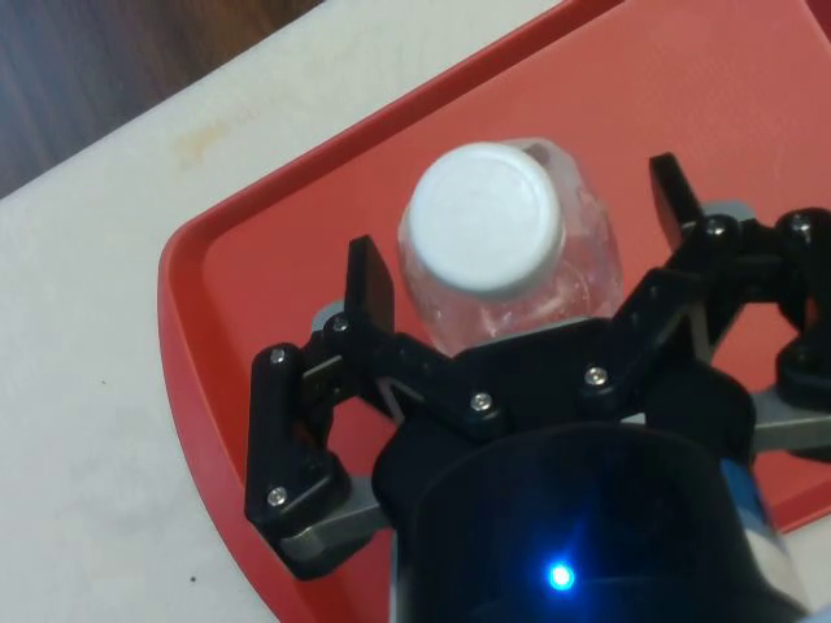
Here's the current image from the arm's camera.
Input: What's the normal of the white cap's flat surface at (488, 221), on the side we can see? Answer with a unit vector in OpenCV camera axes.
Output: (-0.22, -0.05, -0.97)
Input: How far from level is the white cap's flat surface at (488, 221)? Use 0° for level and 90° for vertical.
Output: 1°
